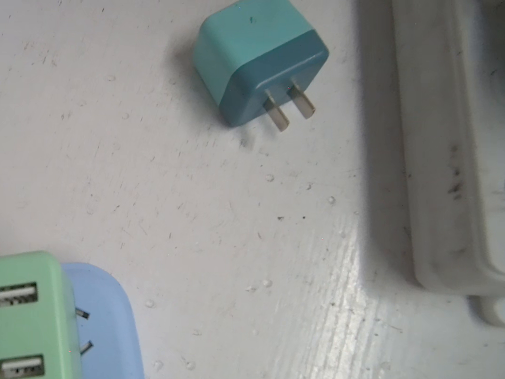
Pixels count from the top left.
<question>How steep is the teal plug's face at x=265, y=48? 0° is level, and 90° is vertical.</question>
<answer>2 deg</answer>
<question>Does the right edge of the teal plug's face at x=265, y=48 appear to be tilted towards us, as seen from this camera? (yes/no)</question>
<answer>no</answer>
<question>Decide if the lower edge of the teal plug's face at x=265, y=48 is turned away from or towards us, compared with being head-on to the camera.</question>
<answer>towards</answer>
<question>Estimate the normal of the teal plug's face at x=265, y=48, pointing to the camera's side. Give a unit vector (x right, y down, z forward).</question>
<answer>[0.33, -0.42, -0.85]</answer>
